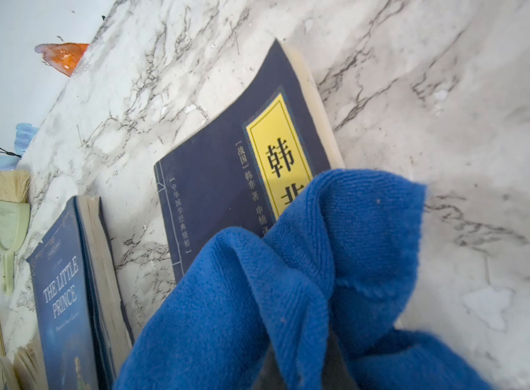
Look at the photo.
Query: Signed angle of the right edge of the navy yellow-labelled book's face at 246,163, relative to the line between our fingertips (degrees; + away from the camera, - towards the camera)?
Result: -29
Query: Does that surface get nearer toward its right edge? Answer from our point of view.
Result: Yep.
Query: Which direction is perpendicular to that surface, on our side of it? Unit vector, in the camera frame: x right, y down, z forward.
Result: x=-0.61, y=-0.02, z=-0.79
